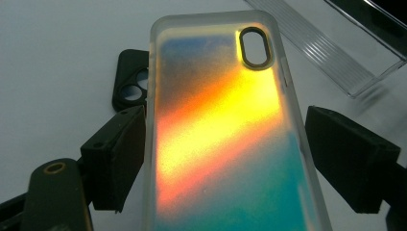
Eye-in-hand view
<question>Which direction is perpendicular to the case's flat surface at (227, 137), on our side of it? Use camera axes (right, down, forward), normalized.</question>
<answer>x=-0.02, y=-0.42, z=-0.91</answer>
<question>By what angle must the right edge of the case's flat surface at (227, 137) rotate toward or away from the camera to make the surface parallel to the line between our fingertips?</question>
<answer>turn it away from the camera by 1°</answer>
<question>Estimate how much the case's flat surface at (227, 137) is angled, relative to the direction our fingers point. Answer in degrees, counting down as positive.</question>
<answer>-42</answer>
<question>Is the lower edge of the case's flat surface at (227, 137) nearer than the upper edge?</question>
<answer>yep</answer>
